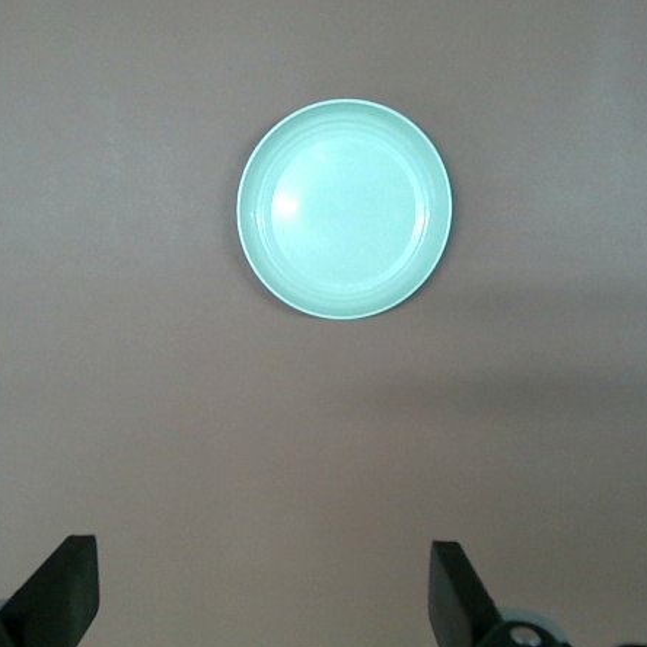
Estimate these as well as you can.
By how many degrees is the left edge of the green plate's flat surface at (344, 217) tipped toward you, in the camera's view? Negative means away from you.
2
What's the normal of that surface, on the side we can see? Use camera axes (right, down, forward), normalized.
[0.00, 0.14, -0.99]
